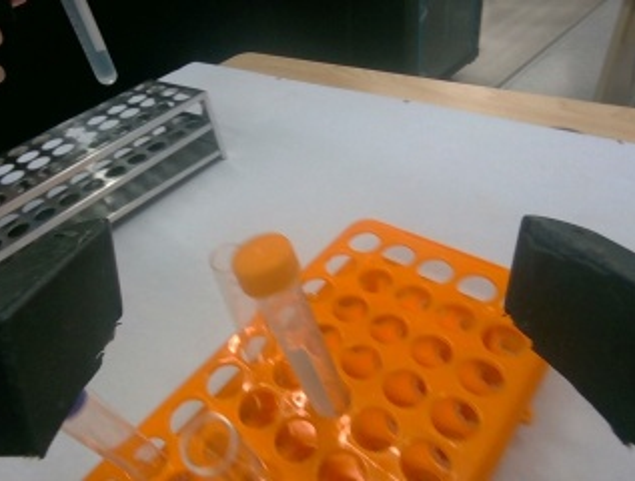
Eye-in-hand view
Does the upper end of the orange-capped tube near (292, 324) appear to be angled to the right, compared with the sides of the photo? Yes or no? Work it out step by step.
Ends: upper (249, 240); lower (339, 415)
Result: No
